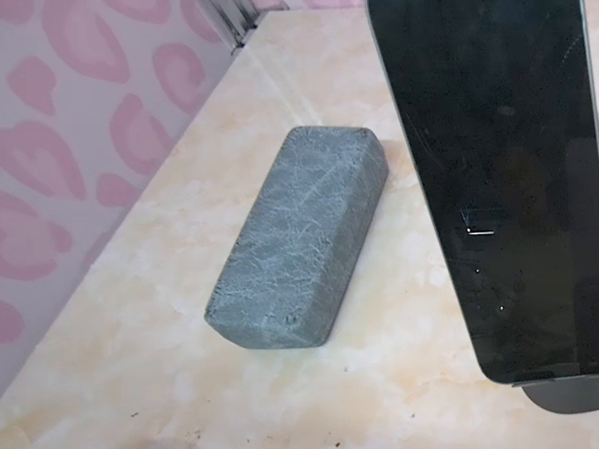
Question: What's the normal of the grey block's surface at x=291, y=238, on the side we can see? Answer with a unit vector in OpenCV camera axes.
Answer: x=-0.47, y=-0.64, z=-0.61

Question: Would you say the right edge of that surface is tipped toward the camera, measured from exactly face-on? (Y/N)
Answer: Y

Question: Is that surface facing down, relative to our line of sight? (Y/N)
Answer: N

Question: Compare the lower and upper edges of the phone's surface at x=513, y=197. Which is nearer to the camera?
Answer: the upper edge

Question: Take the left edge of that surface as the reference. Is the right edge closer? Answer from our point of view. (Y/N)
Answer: Y

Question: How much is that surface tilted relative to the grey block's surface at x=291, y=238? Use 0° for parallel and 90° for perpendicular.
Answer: 59°

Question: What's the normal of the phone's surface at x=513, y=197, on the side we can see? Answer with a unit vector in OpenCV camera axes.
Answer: x=-0.48, y=0.32, z=-0.82

